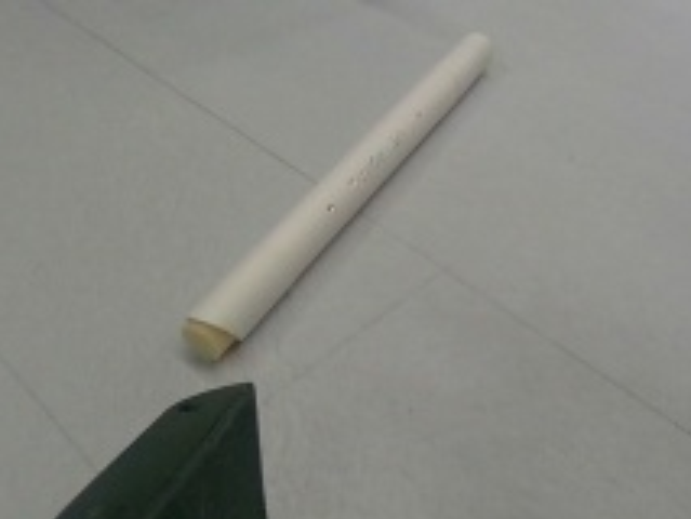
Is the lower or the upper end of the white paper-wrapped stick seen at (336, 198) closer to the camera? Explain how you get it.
Ends: lower (192, 349); upper (488, 40)
Axis, upper to lower (right, down, forward): [-0.54, 0.61, -0.58]
Result: lower
